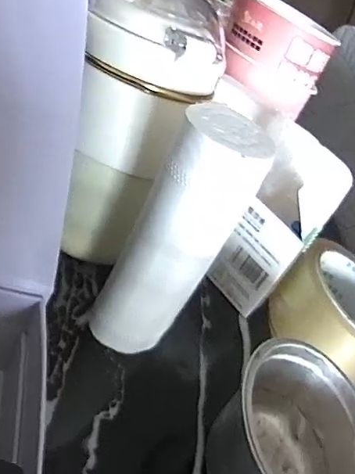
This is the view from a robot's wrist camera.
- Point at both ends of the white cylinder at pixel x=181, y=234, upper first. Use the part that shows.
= x=241, y=114 and x=111, y=350
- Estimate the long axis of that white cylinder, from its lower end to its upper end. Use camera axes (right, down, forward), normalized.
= x=0.42, y=-0.72, z=-0.55
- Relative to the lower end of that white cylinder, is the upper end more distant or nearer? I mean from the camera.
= Nearer.
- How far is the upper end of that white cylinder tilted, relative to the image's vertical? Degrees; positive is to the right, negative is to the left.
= 29
